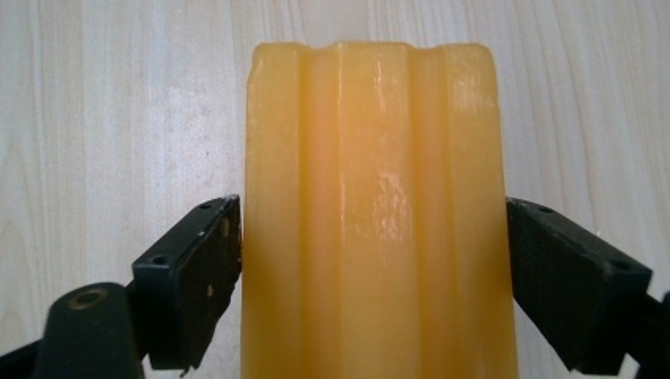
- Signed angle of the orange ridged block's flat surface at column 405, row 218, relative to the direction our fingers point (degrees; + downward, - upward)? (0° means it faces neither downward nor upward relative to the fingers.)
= -26
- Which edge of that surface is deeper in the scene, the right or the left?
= the right edge
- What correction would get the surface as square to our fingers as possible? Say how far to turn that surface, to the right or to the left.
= turn it to the left by 4 degrees
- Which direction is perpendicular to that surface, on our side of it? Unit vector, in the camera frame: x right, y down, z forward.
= (0.08, -0.13, -0.99)
